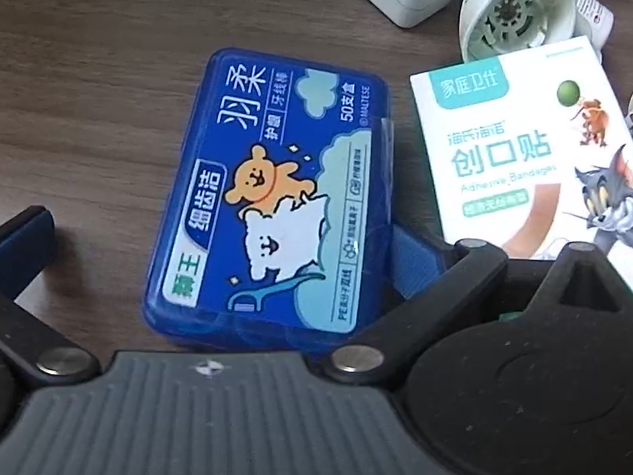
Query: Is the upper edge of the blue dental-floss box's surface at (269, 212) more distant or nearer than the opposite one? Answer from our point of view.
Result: More distant.
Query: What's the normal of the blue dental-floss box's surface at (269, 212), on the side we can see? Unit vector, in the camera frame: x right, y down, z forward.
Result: x=0.18, y=-0.32, z=-0.93
